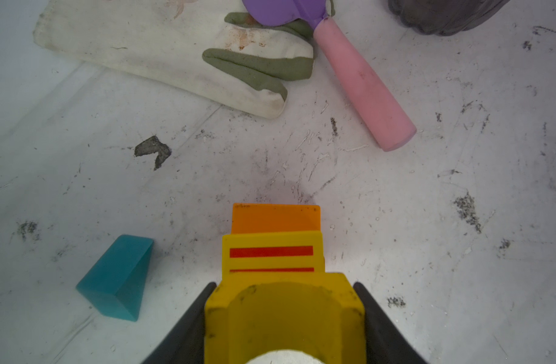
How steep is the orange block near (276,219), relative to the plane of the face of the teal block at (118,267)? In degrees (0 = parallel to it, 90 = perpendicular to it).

6 degrees.

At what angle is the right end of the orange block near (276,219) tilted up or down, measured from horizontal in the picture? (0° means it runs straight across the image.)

Up by 1 degree.

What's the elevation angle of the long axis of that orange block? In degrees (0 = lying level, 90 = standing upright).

0 degrees.

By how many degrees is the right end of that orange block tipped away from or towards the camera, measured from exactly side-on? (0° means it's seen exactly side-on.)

Towards by 6 degrees.

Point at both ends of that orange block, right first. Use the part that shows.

(320,219) and (231,220)

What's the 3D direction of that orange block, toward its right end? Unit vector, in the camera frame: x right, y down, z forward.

x=1.00, y=-0.02, z=-0.09

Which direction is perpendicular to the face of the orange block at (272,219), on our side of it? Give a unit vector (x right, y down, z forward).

x=-0.09, y=-0.19, z=-0.98

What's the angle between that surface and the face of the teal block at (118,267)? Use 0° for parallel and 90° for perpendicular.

41 degrees.

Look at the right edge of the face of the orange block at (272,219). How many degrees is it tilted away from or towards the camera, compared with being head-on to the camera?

Towards by 7 degrees.

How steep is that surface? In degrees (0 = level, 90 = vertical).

3 degrees.

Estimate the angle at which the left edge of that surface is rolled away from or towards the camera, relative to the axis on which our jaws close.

Away by 4 degrees.

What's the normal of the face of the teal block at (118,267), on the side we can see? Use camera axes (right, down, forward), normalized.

x=0.03, y=-0.78, z=-0.63

